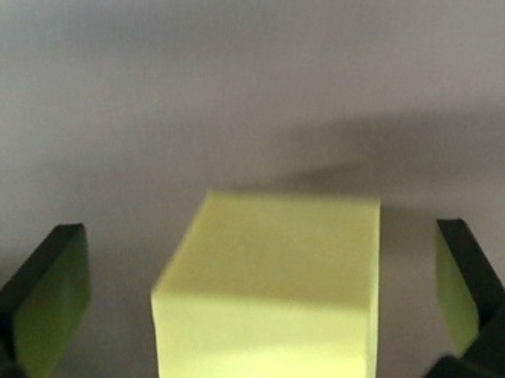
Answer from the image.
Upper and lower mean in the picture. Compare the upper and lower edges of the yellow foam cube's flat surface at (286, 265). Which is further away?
upper
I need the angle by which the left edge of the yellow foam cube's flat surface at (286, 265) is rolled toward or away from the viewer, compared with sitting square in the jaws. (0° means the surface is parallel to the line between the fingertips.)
toward by 1 deg
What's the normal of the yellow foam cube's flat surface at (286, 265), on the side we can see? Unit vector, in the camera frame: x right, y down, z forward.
(-0.01, -0.93, -0.36)
